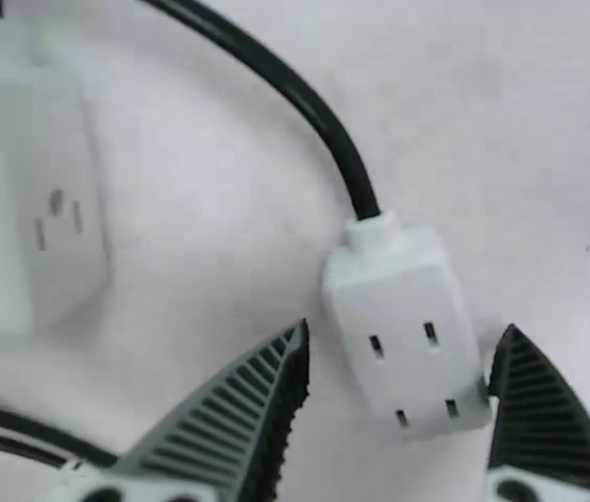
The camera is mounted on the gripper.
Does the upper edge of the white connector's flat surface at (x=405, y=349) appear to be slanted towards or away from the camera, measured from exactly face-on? Towards
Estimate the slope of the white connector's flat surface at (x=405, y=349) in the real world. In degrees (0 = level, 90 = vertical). 4°
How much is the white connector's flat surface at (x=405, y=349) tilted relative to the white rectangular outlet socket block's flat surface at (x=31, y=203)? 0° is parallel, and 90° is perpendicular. 89°
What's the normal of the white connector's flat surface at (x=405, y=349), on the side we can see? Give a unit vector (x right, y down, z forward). (-0.15, 0.35, -0.92)
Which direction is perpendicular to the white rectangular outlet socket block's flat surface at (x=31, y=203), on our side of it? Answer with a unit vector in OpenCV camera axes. (0.99, 0.04, -0.13)
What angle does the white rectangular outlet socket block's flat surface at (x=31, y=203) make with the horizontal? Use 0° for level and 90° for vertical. 88°
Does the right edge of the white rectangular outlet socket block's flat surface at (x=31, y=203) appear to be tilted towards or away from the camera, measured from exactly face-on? Away
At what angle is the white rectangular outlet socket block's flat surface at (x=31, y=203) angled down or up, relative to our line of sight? 1° down
